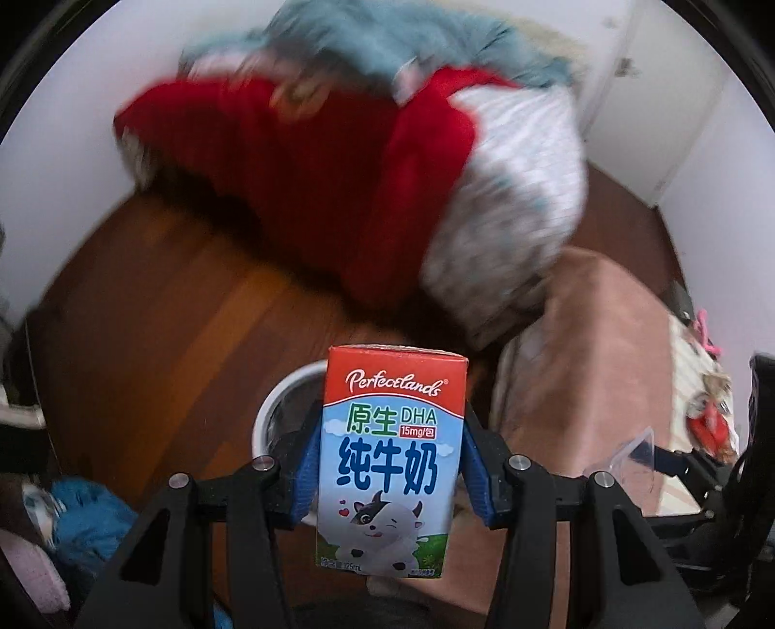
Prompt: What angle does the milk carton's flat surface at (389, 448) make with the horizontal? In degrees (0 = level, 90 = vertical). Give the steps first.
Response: Normal (right, down, forward): [-0.01, -0.32, -0.95]
Up: [0.13, -0.50, -0.86]
Result: 14 degrees.

